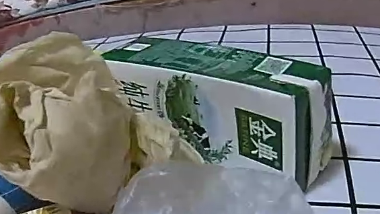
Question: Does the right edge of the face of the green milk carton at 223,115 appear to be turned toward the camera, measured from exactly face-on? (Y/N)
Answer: Y

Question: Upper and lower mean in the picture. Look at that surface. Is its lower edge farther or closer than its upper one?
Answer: farther

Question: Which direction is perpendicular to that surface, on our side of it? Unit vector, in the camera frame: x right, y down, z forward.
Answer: x=-0.63, y=0.36, z=-0.69

